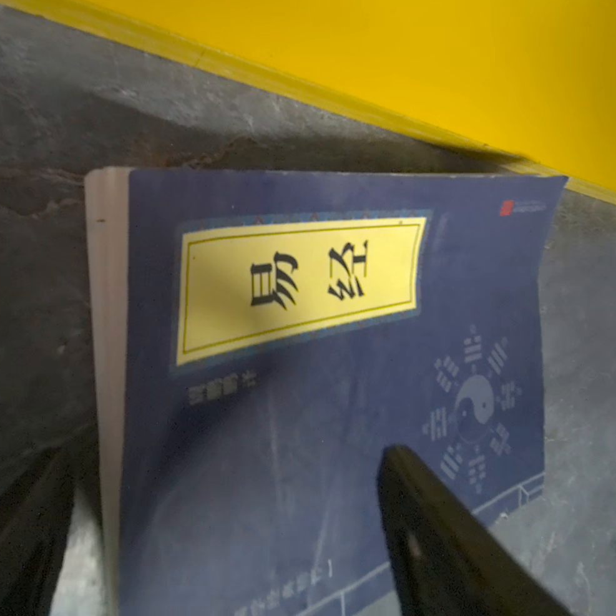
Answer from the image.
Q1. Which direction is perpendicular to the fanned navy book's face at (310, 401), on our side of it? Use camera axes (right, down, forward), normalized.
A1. (0.65, 0.18, -0.74)

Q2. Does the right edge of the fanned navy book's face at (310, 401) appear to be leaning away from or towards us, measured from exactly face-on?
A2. Away from us.

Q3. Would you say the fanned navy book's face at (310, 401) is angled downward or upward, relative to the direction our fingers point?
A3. Upward.

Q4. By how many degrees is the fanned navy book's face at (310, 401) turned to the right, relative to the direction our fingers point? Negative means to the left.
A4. 30

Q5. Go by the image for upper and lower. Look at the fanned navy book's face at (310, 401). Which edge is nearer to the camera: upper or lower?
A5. The upper edge.

